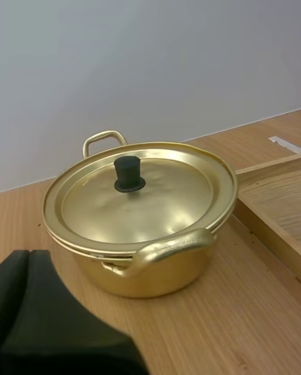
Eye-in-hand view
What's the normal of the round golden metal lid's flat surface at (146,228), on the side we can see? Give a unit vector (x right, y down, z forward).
[-0.14, -0.83, -0.54]
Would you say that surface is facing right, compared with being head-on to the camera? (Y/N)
N
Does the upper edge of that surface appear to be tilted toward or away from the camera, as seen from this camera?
Away
